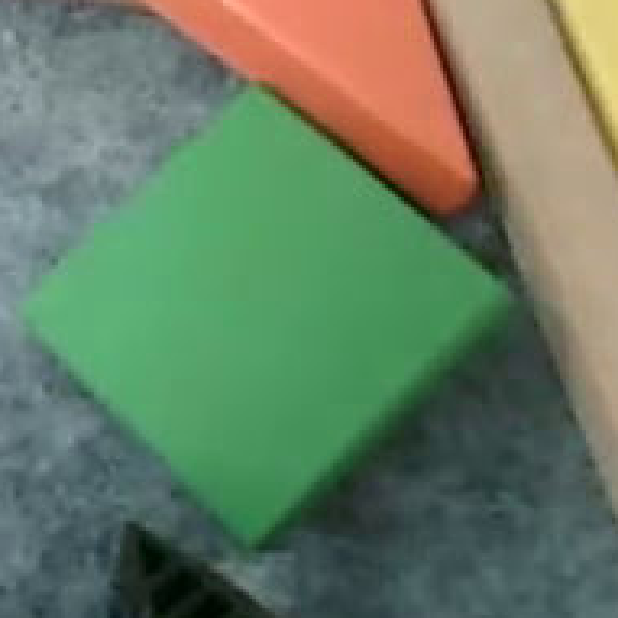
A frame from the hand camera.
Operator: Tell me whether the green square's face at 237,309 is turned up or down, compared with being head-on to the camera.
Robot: Up
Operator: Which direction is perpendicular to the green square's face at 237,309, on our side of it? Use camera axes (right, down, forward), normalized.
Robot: x=0.11, y=-0.19, z=-0.98
